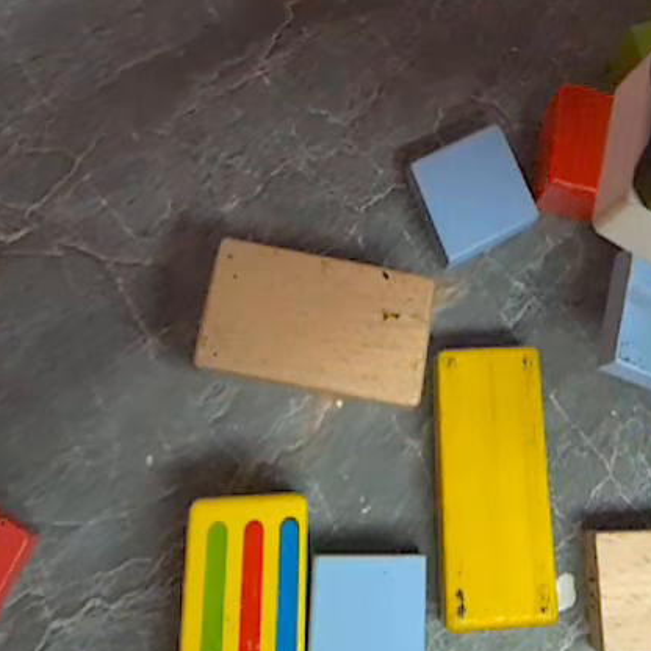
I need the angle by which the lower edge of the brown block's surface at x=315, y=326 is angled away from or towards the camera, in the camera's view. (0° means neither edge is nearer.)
towards by 6°

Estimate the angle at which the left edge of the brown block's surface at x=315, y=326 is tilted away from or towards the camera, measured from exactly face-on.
towards by 1°

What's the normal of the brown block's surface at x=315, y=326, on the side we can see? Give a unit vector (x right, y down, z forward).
x=0.03, y=-0.10, z=-0.99

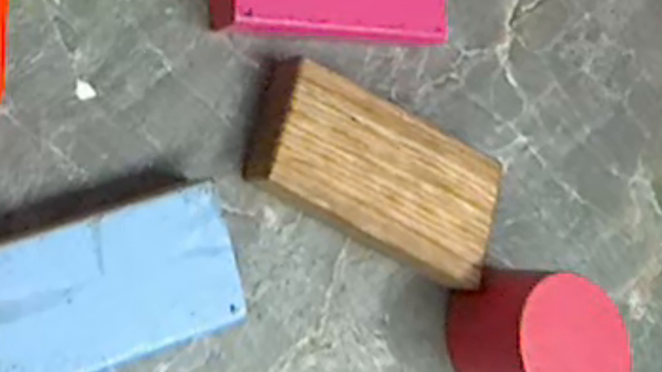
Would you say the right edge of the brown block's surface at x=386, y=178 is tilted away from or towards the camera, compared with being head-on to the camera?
away

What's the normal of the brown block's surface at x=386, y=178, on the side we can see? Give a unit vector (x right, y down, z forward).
x=0.47, y=0.00, z=-0.88

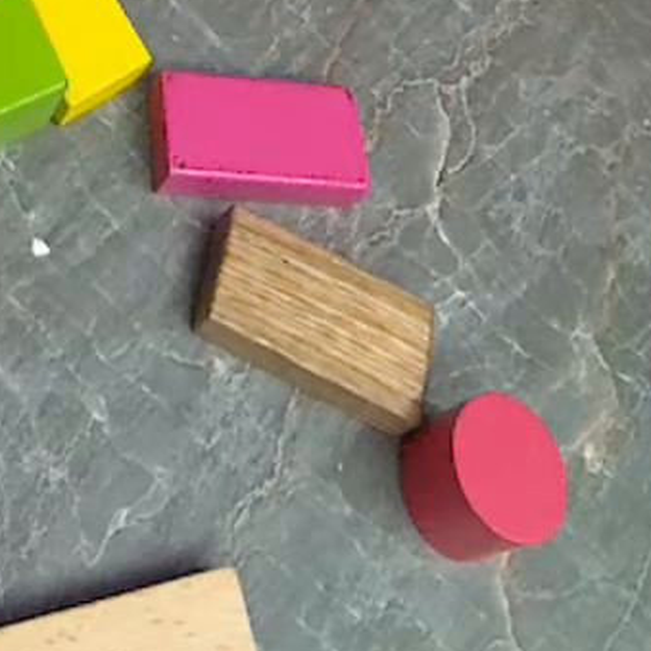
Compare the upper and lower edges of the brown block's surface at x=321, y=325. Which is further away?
upper

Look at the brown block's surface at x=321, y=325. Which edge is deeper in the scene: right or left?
right

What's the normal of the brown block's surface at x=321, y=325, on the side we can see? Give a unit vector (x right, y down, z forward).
x=0.39, y=-0.20, z=-0.90

